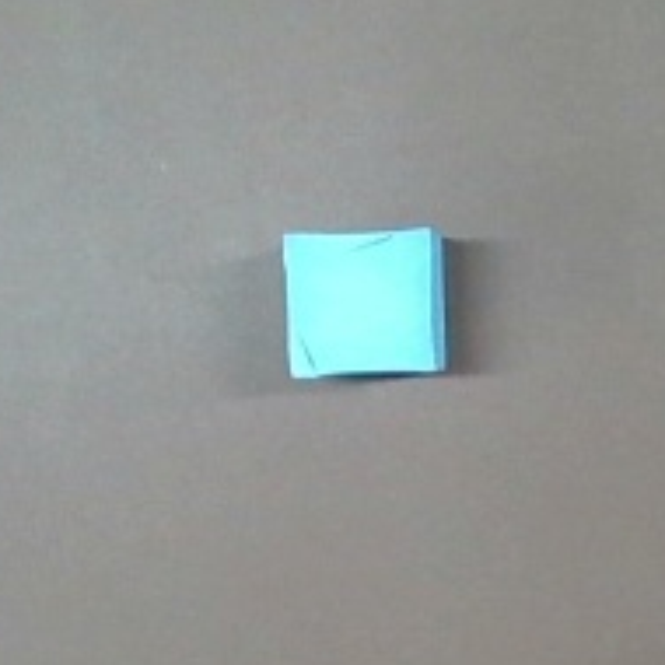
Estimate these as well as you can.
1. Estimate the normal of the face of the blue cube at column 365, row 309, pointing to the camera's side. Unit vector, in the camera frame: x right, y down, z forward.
(-0.15, -0.02, -0.99)
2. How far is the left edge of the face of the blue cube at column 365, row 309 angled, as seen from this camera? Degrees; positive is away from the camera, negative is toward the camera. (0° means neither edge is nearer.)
7
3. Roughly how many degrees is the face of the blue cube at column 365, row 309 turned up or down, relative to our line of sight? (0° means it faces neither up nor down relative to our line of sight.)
2° up
